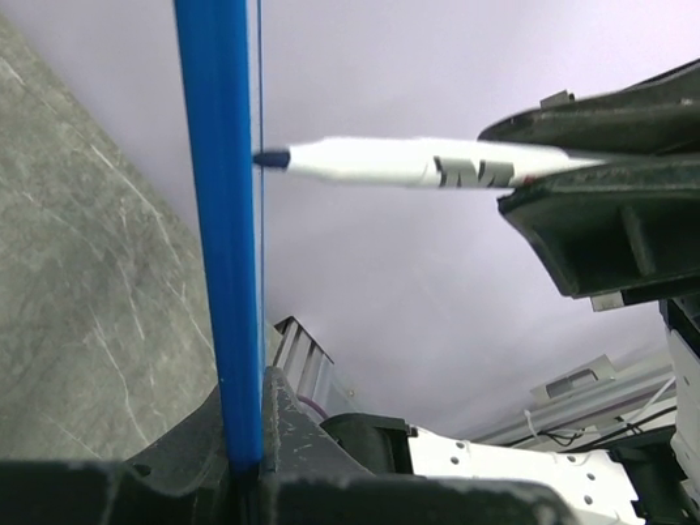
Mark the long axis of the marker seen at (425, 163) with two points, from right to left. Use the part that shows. (628, 167) and (254, 161)
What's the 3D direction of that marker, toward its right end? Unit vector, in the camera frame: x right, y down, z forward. (0.83, -0.07, 0.55)
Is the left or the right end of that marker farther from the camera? the right end
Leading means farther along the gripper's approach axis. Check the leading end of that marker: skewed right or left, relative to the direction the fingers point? right
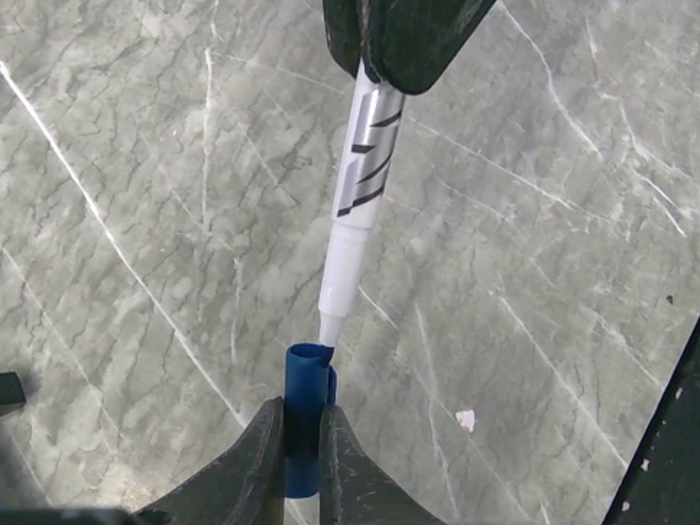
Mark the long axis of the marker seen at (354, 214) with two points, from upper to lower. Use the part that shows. (386, 69) and (326, 346)
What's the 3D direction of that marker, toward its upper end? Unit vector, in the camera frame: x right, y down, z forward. (0.20, -0.91, -0.36)
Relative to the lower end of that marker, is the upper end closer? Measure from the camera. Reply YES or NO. YES
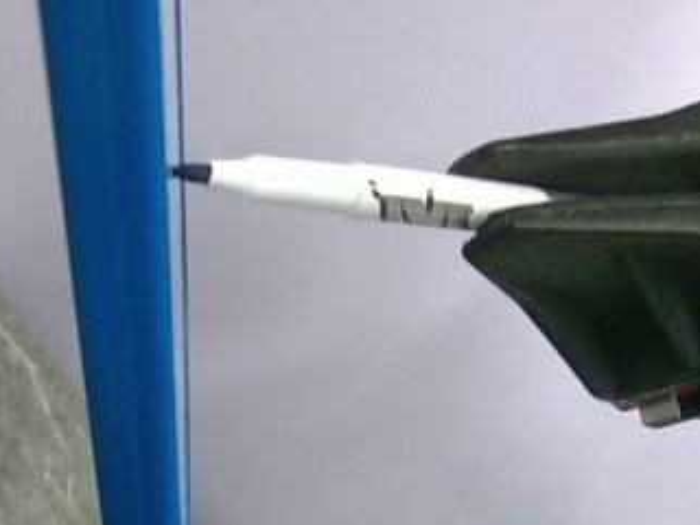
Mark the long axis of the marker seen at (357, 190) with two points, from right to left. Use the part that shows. (547, 211) and (173, 170)
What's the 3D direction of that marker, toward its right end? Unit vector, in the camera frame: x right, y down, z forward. (0.88, 0.08, 0.47)
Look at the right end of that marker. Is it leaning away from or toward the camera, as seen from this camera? away from the camera
